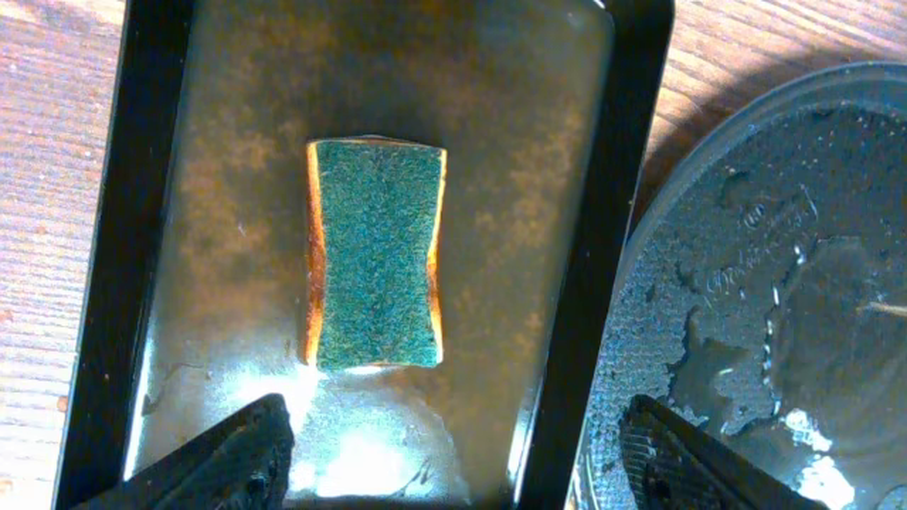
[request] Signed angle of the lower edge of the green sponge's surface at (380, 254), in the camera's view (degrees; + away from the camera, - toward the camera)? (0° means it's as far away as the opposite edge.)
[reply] 6
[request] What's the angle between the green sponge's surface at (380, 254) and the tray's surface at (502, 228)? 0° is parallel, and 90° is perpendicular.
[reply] 1°
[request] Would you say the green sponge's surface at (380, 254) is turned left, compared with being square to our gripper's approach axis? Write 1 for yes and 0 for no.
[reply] 0
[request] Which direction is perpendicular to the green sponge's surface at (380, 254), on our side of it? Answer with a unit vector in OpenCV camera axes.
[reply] (0.22, 0.11, -0.97)
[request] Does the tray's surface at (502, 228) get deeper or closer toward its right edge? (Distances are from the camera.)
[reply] deeper
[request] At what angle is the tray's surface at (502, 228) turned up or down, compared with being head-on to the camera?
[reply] down by 3°
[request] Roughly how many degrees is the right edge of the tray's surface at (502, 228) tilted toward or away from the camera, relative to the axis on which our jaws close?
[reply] away from the camera by 14°
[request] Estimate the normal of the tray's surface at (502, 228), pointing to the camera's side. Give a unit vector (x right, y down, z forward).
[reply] (0.23, 0.11, -0.97)
